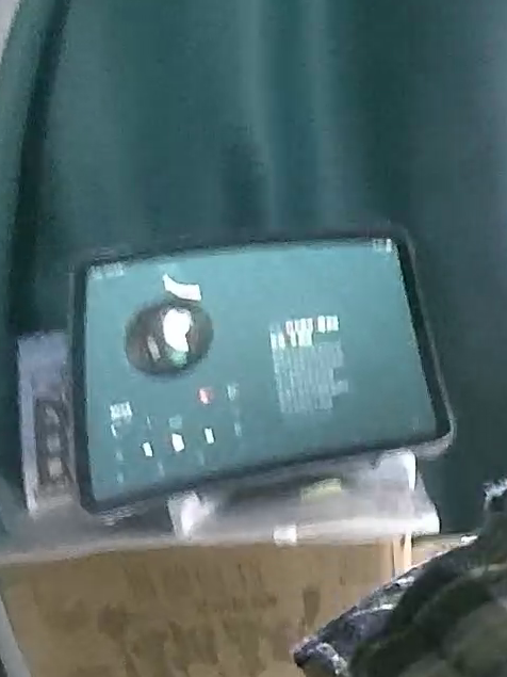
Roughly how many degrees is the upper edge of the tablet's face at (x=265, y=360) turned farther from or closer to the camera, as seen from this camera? Farther by 29°.
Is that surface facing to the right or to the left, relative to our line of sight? Right.
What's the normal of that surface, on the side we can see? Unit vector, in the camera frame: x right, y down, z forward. x=0.12, y=-0.51, z=-0.85
